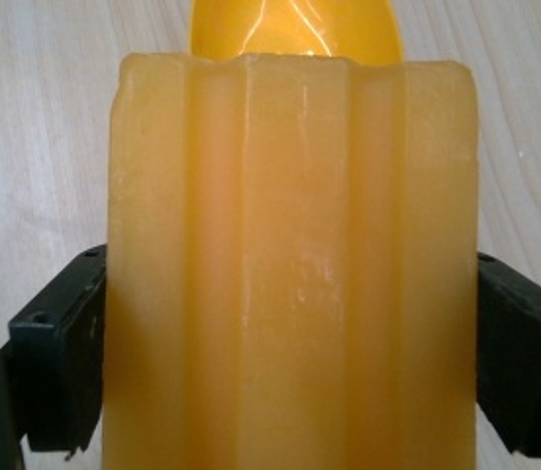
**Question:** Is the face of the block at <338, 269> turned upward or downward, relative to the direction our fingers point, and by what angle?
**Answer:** 18° up

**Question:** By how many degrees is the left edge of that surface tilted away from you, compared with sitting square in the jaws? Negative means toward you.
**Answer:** -2

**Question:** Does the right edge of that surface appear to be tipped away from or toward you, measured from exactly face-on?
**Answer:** Away

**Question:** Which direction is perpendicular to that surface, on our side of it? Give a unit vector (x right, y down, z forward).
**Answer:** (0.12, 0.01, -0.99)

